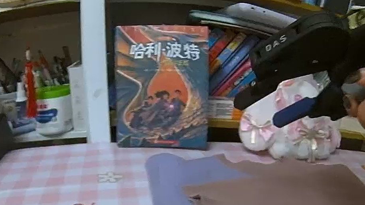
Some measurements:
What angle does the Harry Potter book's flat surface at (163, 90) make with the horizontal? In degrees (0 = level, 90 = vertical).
77 degrees
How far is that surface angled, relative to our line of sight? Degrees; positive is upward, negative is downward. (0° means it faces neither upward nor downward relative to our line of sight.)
4
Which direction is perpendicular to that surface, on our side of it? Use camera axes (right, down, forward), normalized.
(0.02, -0.02, -1.00)
